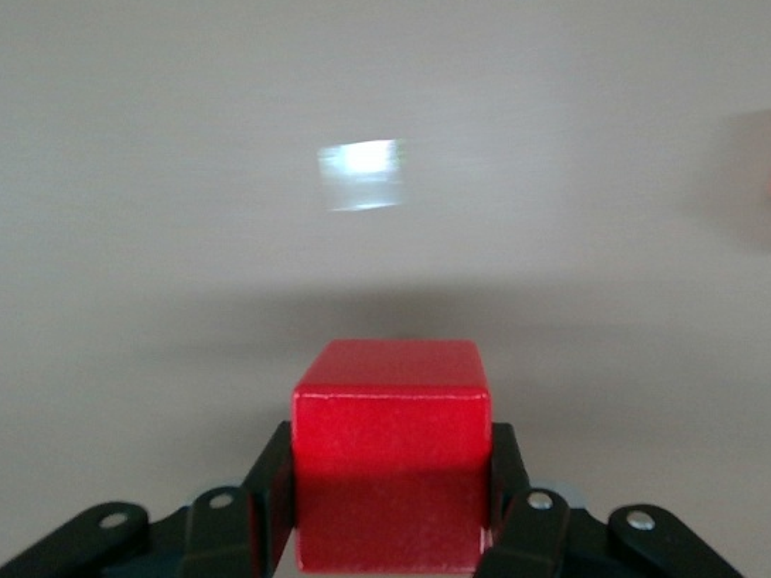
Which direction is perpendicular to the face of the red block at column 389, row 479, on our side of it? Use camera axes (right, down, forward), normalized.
[-0.08, 0.10, -0.99]
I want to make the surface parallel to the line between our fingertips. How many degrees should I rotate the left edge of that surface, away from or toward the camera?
0°
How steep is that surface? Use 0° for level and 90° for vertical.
3°
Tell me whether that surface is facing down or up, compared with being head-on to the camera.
down
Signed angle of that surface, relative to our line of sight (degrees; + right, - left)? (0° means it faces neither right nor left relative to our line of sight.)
-4
